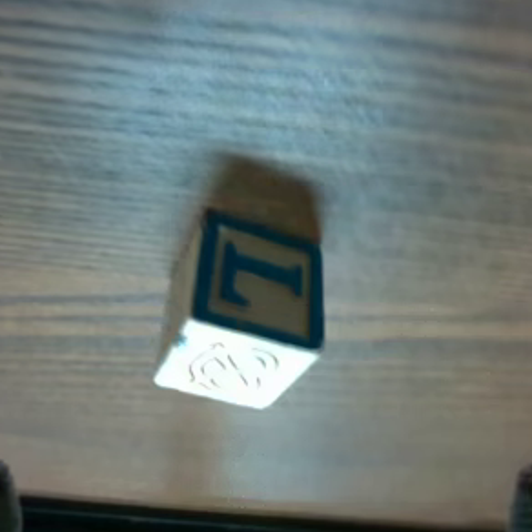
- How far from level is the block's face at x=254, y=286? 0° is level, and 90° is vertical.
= 89 deg.
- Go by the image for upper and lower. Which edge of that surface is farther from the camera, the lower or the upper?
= The upper edge.
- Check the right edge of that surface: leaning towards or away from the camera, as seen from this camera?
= Away from the camera.
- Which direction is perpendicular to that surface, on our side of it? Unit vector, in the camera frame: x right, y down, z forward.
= x=0.40, y=-0.56, z=-0.72
